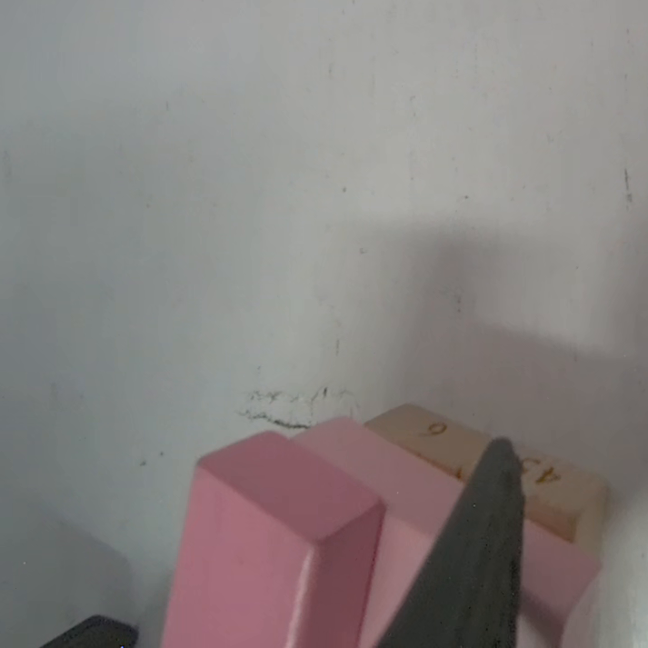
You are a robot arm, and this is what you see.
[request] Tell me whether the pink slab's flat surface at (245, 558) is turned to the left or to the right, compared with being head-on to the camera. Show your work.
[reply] Normal (right, down, forward): (-0.72, 0.13, -0.68)
Result: to the left
